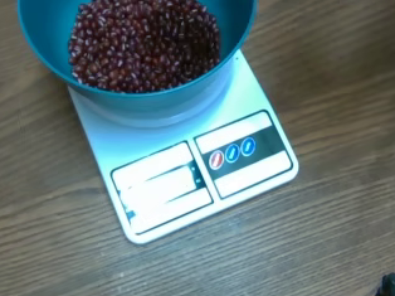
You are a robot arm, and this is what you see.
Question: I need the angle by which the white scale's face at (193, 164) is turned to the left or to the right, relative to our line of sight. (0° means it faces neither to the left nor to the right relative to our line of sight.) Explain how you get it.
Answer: Normal (right, down, forward): (0.10, -0.25, -0.96)
Result: 6 degrees right

